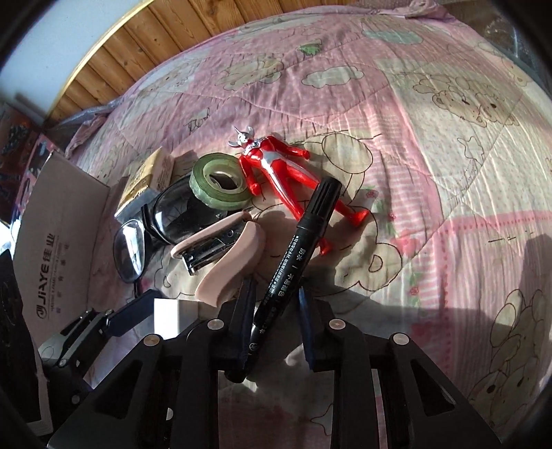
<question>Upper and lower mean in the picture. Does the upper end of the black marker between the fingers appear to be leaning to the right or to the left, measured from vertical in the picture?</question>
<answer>right</answer>
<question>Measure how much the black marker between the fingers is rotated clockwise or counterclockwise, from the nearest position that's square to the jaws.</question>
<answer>CW by 26 degrees</answer>
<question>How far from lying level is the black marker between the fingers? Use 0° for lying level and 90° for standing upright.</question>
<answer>6 degrees</answer>
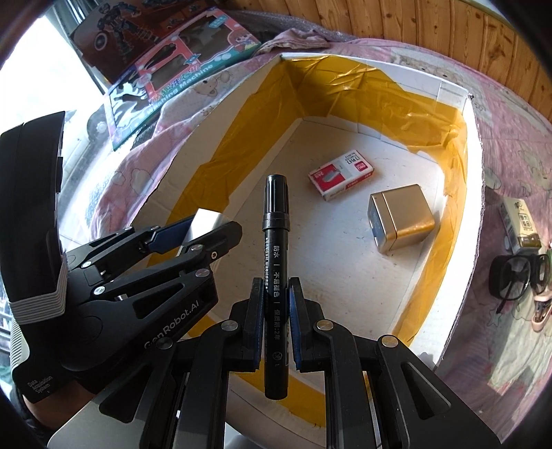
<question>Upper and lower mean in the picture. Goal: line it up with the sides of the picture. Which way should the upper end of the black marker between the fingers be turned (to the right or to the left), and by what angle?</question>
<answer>0 degrees</answer>
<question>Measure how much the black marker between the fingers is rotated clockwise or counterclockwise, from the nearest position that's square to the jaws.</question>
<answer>0 degrees</answer>
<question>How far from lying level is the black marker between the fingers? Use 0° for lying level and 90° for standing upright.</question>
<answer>7 degrees</answer>
